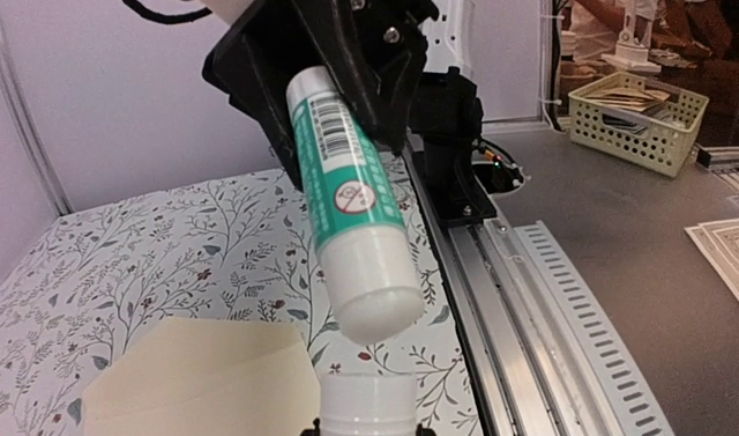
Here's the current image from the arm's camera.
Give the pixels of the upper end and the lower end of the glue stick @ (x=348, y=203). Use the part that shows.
(x=309, y=68) and (x=388, y=338)

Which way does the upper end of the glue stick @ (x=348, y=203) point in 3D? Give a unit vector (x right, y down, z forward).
(-0.26, -0.81, 0.53)

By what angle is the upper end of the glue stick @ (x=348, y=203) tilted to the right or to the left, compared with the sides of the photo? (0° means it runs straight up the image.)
16° left

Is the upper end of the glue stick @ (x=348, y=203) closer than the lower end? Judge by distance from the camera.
no

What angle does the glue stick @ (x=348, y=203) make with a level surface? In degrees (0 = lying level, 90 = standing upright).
25°

